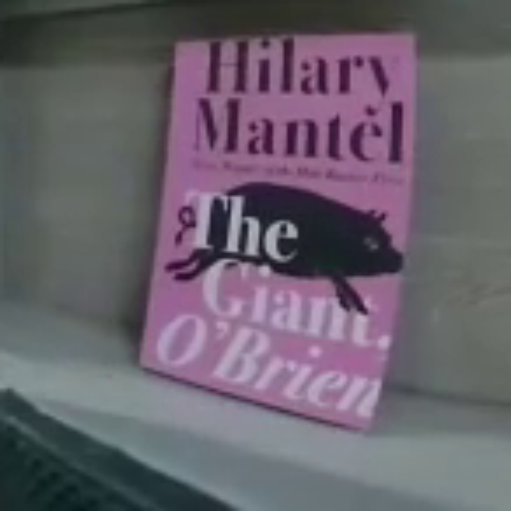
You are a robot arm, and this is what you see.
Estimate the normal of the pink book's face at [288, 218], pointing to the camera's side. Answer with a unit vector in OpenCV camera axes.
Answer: [-0.23, 0.06, -0.97]
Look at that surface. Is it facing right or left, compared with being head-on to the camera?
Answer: left
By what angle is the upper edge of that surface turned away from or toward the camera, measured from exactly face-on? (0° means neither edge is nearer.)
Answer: 0°
